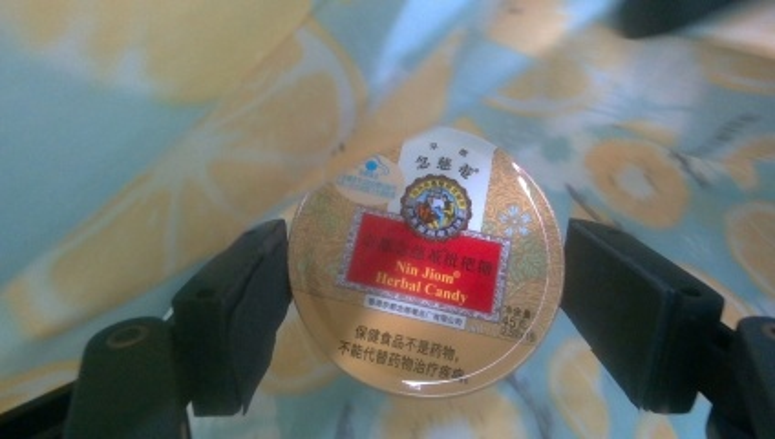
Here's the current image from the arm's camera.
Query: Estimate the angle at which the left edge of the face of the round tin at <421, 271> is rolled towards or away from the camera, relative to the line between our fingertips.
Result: 1° away
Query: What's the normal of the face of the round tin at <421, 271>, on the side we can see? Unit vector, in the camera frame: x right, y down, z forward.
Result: x=-0.01, y=-0.24, z=-0.97
